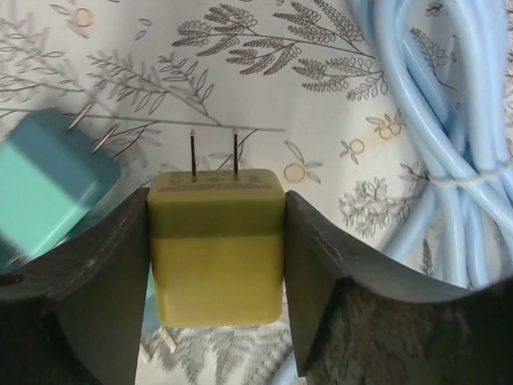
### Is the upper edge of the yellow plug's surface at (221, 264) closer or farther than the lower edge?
closer

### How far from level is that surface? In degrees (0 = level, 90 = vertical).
7 degrees

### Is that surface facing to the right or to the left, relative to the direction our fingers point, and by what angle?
right by 1 degree

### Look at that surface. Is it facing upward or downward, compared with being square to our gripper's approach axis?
up

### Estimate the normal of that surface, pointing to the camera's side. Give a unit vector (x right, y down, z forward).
(0.08, 0.38, -0.92)

